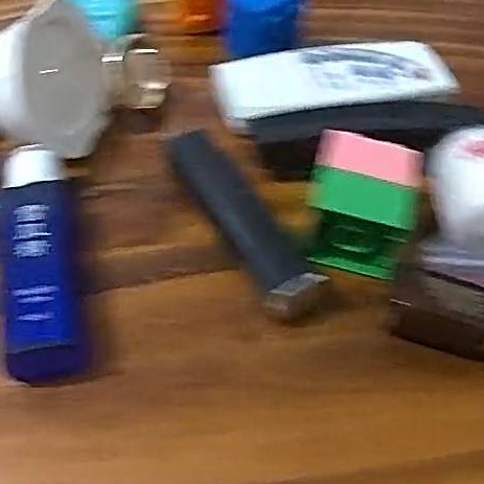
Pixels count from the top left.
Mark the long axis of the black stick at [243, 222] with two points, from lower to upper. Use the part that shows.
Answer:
[308, 314] and [177, 130]
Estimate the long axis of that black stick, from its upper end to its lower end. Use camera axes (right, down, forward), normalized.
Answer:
[0.49, 0.71, -0.50]
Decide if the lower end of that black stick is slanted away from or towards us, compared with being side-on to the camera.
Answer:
towards
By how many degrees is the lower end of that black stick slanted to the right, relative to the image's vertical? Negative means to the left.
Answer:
35
